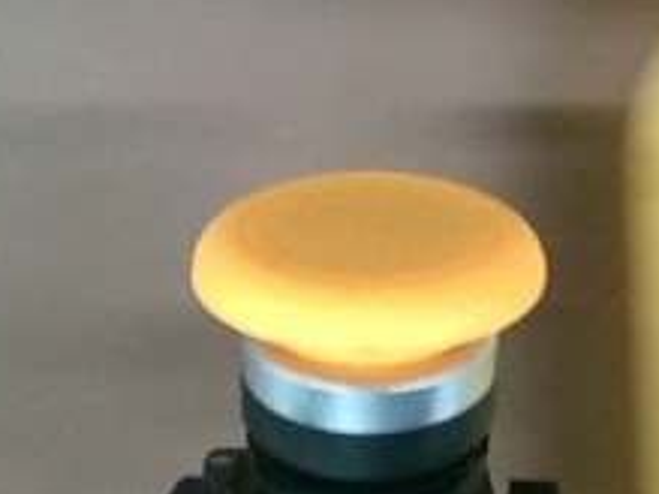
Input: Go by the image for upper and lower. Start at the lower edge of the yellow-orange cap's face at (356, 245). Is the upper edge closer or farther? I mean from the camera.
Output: farther
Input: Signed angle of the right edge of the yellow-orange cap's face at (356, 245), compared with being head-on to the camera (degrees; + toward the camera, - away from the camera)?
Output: 4
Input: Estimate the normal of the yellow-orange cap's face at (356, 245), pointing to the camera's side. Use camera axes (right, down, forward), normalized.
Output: (-0.05, -0.84, -0.53)
